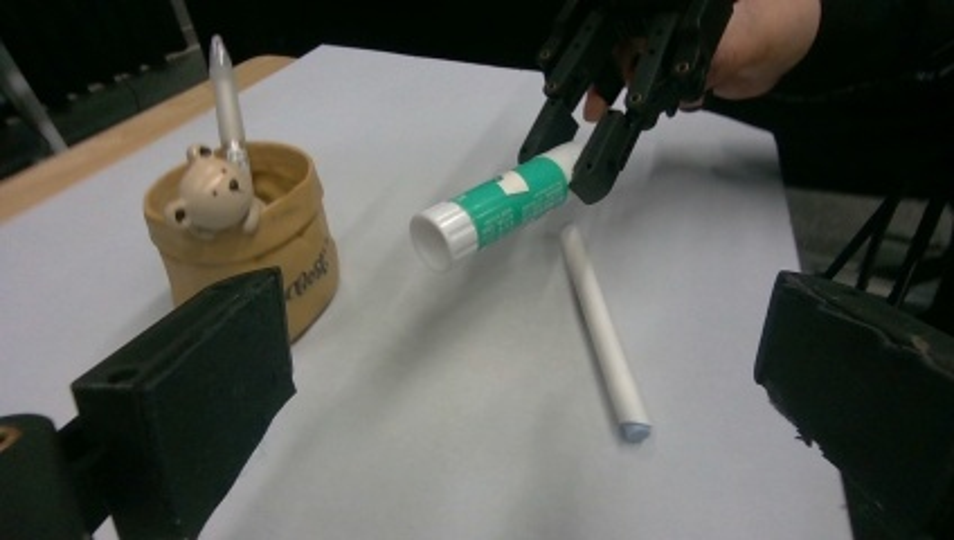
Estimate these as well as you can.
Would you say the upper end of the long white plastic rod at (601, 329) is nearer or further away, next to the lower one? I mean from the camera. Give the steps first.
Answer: Ends: upper (565, 226); lower (640, 441)
Axis, lower to upper (right, down, forward): x=-0.08, y=-0.67, z=0.74
Result: further away
